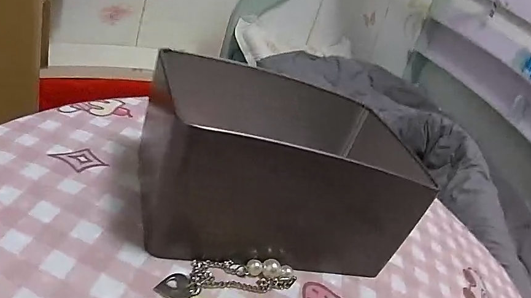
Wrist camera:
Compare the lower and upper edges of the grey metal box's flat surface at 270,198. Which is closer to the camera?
upper

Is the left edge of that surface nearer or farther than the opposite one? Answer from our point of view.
nearer

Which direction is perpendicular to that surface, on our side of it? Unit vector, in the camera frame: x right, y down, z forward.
(0.27, 0.53, -0.80)

